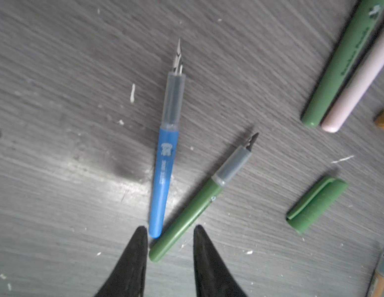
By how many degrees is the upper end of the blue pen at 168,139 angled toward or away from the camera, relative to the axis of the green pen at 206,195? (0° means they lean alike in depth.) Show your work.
Ends: upper 182,39; lower 154,238
Axis, lower to upper (right, down, forward): [0.18, -0.94, -0.30]
Other ends: upper 260,134; lower 150,260
Other axis, lower to upper: [0.65, -0.76, -0.10]
Result: toward by 8 degrees
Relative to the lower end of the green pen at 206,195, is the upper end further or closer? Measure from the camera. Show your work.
Ends: upper 260,134; lower 150,260
Axis, lower to upper (right, down, forward): [0.65, -0.76, -0.10]
Result: closer
